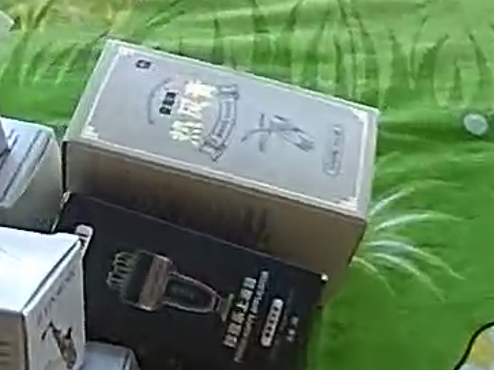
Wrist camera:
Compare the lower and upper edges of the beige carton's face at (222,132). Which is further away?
Upper

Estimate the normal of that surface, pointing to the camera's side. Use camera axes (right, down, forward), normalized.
[0.19, -0.62, -0.76]

